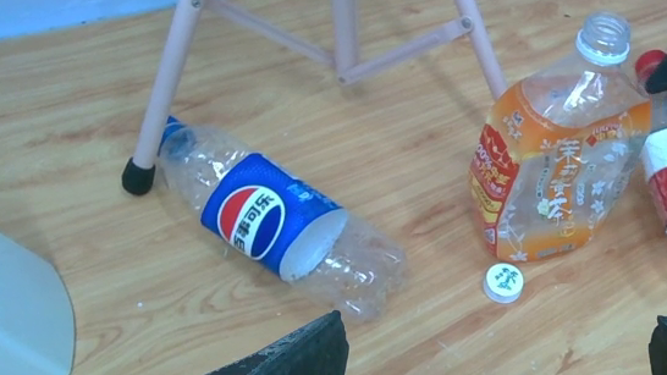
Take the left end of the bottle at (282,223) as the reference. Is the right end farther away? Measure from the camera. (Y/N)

N

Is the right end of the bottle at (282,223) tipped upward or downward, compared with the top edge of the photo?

down

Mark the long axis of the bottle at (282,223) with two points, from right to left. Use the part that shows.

(389,300) and (155,133)

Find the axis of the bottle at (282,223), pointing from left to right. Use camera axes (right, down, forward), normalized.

x=0.70, y=0.48, z=-0.52

